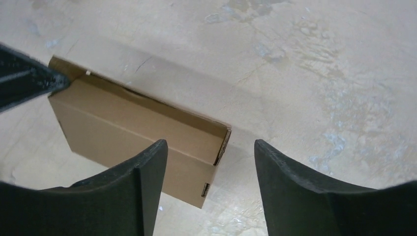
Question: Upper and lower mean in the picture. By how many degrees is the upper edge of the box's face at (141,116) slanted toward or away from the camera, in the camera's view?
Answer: 32 degrees away

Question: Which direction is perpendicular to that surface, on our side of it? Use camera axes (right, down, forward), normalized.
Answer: x=0.06, y=-0.51, z=-0.86

